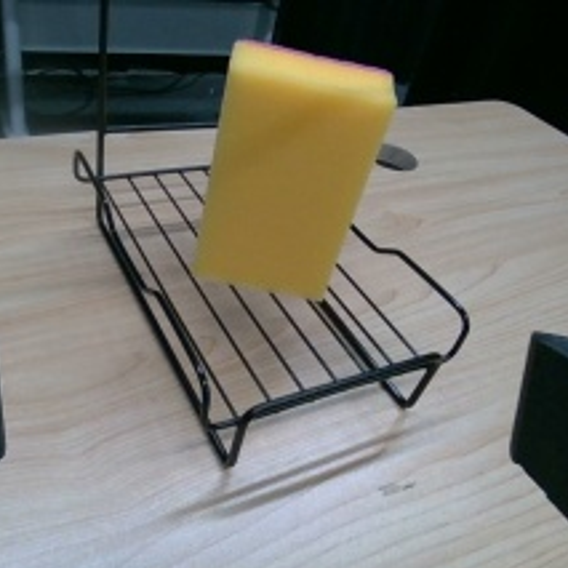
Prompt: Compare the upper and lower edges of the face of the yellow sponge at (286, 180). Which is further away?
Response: Lower.

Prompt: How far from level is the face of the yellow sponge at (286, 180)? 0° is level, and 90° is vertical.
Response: 87 degrees.

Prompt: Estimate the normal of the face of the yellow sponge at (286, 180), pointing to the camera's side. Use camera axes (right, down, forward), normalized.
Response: [0.01, 0.60, -0.80]

